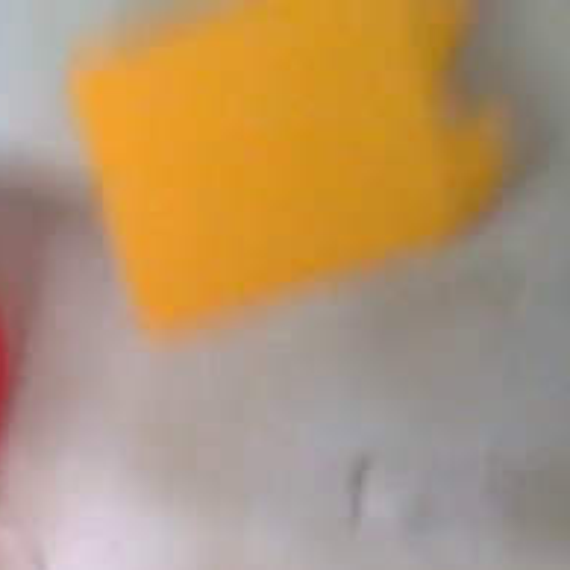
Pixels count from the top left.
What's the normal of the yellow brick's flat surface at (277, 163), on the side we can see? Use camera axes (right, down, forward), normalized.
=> x=-0.10, y=-0.04, z=-0.99
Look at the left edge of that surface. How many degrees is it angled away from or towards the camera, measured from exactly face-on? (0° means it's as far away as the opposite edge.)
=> 6° away
